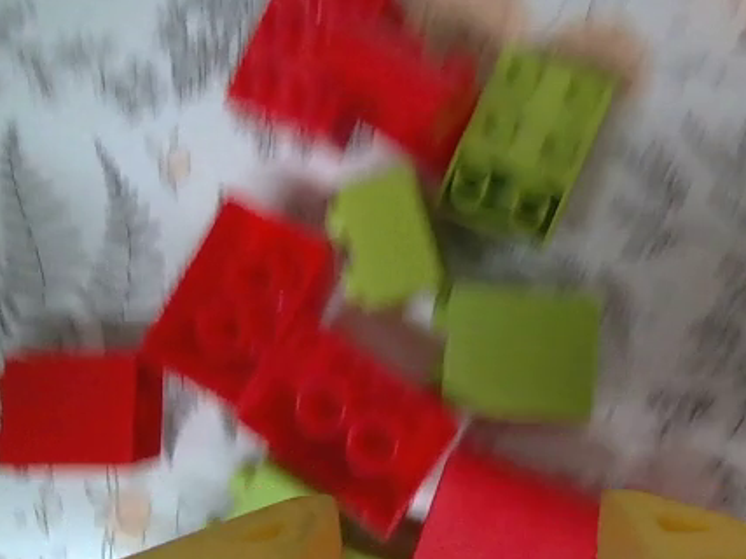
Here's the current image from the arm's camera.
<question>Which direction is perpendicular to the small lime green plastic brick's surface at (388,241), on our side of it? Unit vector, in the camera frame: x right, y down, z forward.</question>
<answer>(-0.25, -0.07, -0.97)</answer>
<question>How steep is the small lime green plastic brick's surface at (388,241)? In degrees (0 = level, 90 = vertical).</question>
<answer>3°.</answer>
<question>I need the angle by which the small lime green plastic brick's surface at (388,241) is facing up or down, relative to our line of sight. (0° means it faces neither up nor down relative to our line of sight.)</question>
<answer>Up by 7°.</answer>
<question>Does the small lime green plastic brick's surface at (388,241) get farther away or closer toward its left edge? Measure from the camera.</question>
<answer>Farther away.</answer>
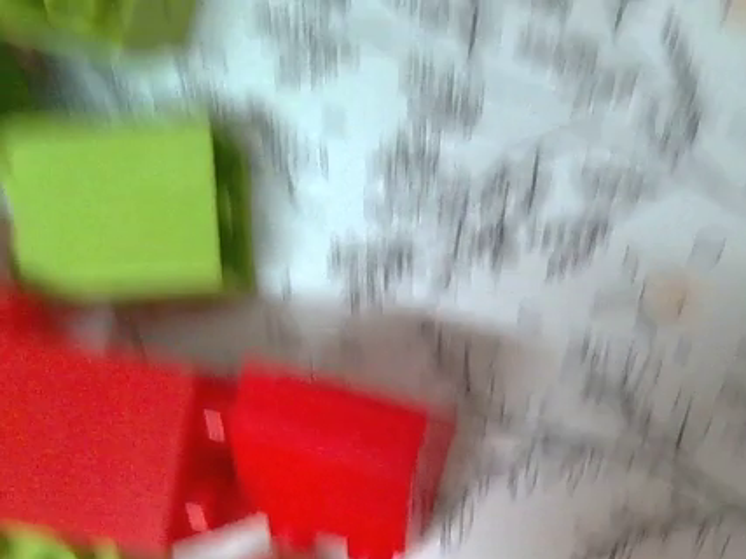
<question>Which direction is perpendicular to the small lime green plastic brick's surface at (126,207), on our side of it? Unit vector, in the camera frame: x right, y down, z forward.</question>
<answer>(-0.27, -0.19, -0.94)</answer>
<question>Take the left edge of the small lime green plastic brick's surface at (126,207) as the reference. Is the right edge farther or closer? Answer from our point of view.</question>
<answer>Closer.</answer>
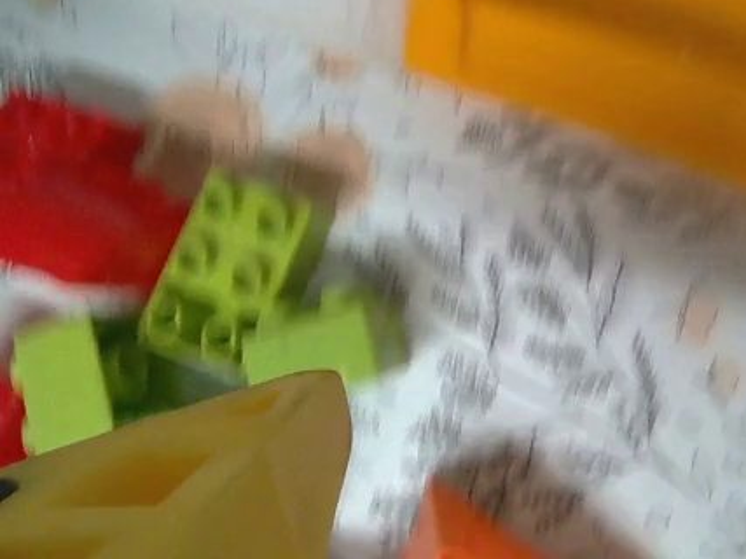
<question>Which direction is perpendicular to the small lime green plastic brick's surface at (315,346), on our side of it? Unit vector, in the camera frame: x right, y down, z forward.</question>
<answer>(-0.28, -0.06, -0.96)</answer>
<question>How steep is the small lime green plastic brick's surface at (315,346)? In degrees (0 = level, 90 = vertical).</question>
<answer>2°.</answer>
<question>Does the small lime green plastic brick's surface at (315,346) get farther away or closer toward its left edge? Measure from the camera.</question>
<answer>Farther away.</answer>
